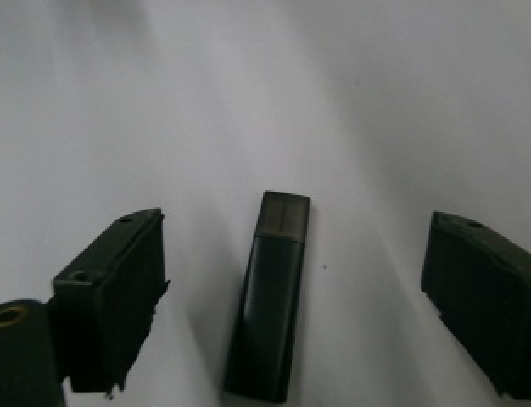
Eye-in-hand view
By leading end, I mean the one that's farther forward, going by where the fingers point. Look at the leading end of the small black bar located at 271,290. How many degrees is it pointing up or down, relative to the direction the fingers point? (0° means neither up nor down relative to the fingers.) Up by 51°
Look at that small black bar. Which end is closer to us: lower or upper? Lower
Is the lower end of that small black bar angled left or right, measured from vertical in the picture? Left
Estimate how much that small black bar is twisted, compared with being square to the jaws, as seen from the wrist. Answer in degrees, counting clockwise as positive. 13
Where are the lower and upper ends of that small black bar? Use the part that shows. 253,398 and 287,193
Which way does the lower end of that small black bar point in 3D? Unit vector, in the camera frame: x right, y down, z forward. [-0.17, 0.92, -0.36]
